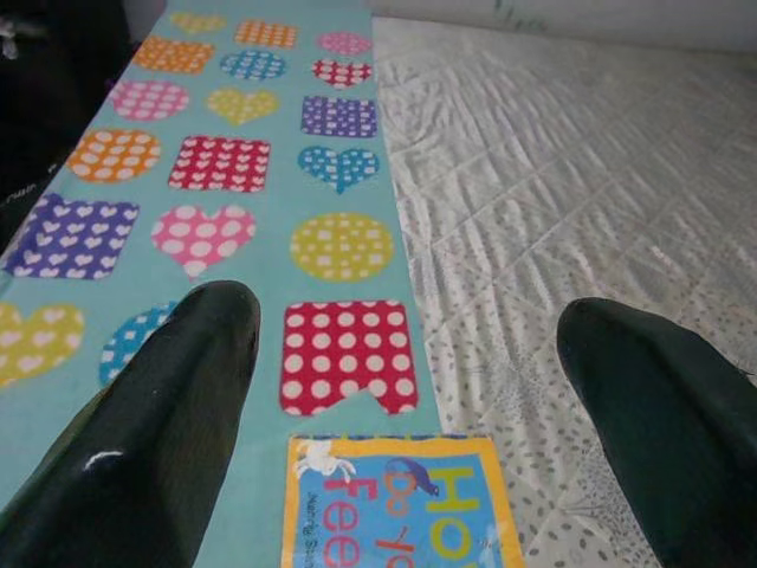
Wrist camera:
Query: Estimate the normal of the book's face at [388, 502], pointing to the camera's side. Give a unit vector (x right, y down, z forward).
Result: [0.12, -0.72, -0.68]
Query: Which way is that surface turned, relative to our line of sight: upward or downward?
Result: up
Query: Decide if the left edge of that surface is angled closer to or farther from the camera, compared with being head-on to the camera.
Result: closer
